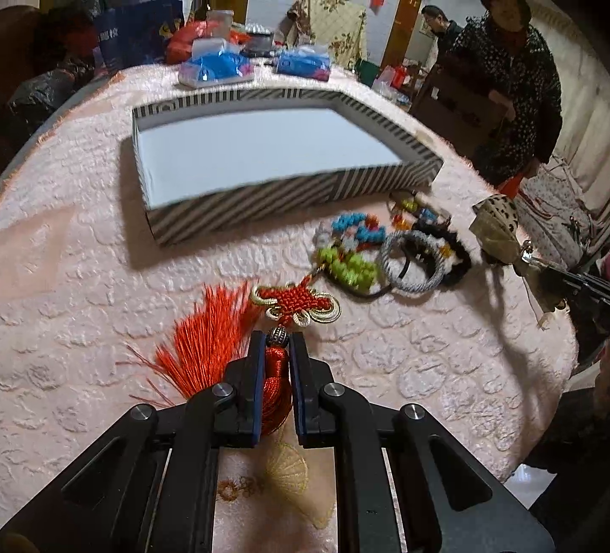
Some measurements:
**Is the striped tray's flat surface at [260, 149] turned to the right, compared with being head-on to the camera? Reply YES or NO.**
YES

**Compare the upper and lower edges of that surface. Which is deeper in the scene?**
the upper edge

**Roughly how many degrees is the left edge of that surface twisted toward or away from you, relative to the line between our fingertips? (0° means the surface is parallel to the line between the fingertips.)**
toward me by 7 deg

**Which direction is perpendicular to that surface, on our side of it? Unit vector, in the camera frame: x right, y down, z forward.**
[0.23, -0.53, -0.81]

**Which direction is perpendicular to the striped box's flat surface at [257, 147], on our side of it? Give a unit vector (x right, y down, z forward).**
[0.23, -0.53, -0.82]

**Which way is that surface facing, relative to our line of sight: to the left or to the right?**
to the right

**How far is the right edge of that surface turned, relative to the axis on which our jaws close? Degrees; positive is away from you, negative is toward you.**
7

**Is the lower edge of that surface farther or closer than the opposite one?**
closer

